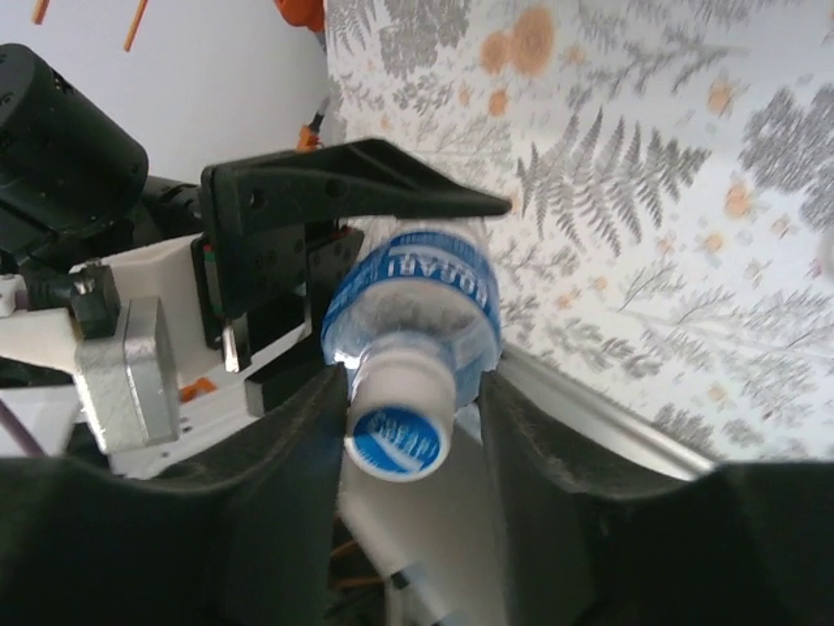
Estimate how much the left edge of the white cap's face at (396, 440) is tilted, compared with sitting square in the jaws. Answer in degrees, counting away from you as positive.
4
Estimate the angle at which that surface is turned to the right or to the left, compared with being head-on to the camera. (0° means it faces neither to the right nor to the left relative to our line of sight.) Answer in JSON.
{"direction": "left", "degrees": 9}
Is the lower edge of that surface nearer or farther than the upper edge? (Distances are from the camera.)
farther
